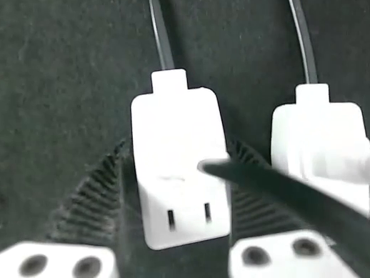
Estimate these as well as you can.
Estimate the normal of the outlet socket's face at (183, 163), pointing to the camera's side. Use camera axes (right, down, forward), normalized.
x=0.00, y=0.07, z=-1.00

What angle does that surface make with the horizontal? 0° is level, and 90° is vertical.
8°

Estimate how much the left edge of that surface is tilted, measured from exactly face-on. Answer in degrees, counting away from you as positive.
0

